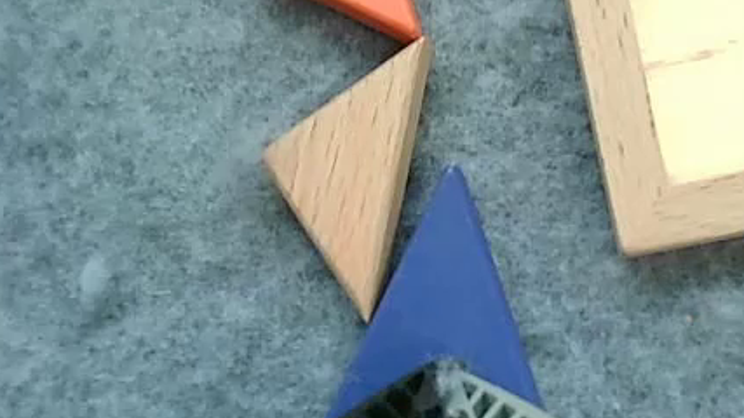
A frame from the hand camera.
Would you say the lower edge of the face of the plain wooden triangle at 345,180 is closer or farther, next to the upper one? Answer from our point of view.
closer
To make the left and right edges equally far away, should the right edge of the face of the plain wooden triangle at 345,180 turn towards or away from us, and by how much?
turn it 17° away from us
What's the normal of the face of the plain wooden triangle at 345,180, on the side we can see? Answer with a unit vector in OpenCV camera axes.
(-0.26, -0.13, -0.96)
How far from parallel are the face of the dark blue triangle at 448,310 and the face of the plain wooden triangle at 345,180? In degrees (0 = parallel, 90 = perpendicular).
0°
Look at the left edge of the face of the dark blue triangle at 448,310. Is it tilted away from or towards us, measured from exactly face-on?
away from us
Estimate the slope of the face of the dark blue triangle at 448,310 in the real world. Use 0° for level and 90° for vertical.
1°
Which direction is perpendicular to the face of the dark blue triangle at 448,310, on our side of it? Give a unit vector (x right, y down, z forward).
(-0.26, -0.12, -0.96)
